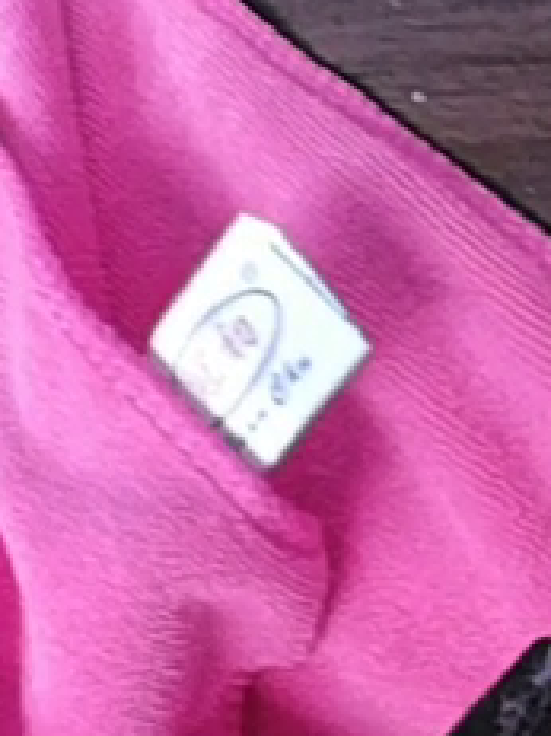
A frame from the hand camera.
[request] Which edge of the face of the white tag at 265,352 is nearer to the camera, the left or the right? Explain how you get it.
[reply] Normal (right, down, forward): x=-0.38, y=0.02, z=-0.92
Result: the right edge
